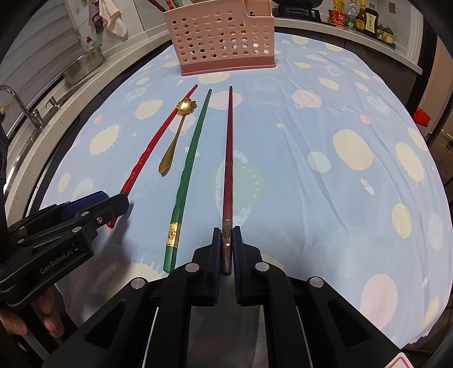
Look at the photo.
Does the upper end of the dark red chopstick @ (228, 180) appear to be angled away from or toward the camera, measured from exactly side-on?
Away from the camera
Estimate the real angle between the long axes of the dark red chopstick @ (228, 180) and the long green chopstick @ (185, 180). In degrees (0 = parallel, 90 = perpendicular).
3°
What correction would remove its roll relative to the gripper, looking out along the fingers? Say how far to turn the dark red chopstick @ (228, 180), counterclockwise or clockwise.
Turn it 2° counterclockwise
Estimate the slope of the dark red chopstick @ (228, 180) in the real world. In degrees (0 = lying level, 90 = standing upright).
1°
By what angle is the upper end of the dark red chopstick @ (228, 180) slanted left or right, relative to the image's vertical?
2° right
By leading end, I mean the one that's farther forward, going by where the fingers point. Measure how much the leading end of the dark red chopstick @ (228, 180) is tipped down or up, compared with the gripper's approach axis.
46° up
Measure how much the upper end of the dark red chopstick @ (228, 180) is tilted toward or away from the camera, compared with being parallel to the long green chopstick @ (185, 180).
0°
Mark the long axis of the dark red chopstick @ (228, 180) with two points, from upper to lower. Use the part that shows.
(231, 86) and (225, 275)
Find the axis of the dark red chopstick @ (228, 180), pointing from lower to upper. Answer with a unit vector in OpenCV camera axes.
[0.03, -0.85, 0.53]
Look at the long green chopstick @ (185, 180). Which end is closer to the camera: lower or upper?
The lower end
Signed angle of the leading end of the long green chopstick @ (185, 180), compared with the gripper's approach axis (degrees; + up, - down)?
46
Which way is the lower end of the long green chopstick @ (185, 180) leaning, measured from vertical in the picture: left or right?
Left
